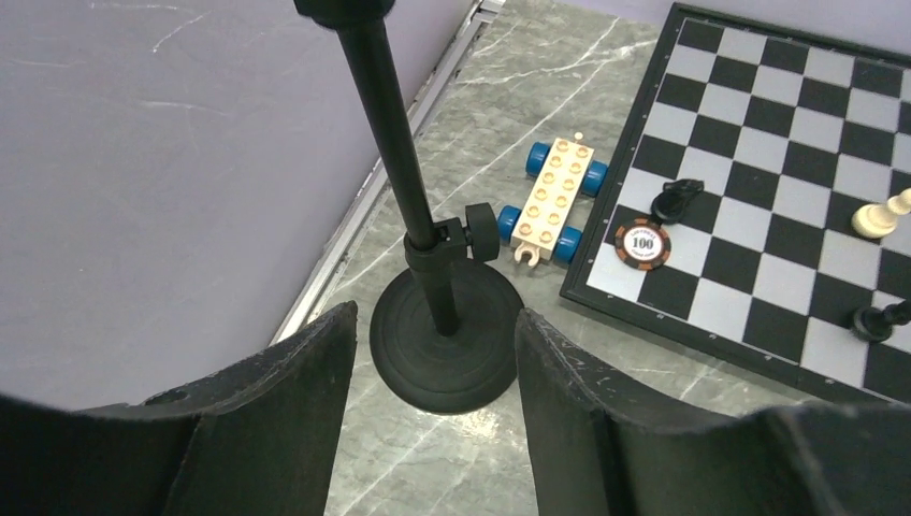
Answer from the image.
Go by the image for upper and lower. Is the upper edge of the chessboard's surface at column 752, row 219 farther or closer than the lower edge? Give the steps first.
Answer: Normal (right, down, forward): (-0.07, -0.40, -0.91)
Result: farther
